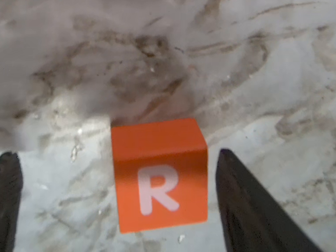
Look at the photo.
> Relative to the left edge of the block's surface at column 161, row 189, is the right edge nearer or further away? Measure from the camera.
Further away.
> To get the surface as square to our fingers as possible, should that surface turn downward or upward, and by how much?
Turn it 13 degrees downward.
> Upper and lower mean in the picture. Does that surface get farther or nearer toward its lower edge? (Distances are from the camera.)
Farther.
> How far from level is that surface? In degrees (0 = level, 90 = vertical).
2 degrees.
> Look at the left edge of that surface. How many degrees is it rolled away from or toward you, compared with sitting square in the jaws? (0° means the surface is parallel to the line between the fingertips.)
3 degrees toward me.
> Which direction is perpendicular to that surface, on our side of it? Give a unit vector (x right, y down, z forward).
(0.18, 0.58, -0.79)
